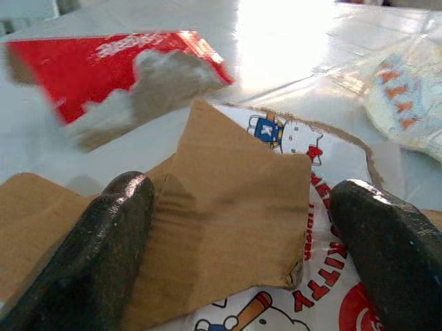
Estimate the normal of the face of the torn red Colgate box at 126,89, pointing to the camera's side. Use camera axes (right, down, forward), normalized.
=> x=0.54, y=-0.01, z=-0.84
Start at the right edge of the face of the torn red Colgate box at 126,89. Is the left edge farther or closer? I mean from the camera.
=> Closer.
